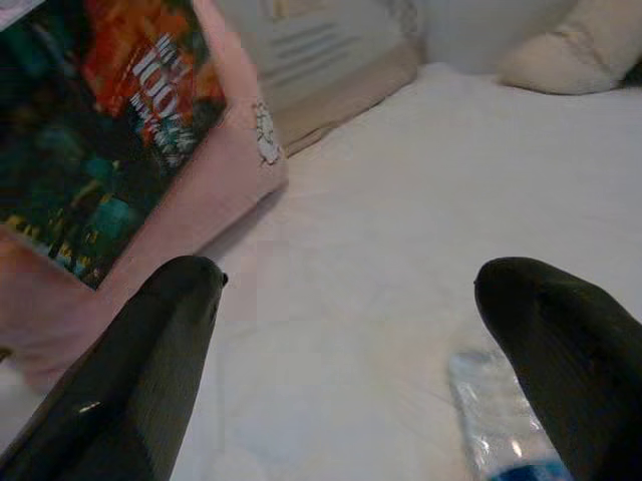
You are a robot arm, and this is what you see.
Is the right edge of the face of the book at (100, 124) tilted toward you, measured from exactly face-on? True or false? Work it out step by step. Normal (right, down, forward): x=0.89, y=0.12, z=-0.43
Result: False.
